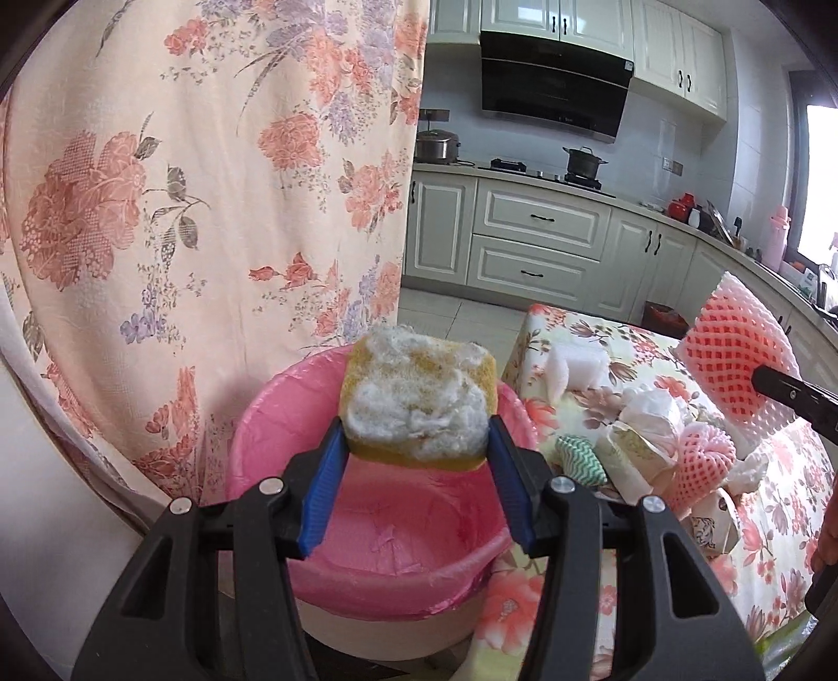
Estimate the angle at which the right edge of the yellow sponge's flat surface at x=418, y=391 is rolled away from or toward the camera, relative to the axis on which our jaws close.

4 degrees away

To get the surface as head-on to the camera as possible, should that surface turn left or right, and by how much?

Turn it 5 degrees left

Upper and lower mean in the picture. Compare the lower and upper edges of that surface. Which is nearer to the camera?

Lower

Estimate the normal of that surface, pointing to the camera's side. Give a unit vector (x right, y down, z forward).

[0.08, -0.61, -0.79]

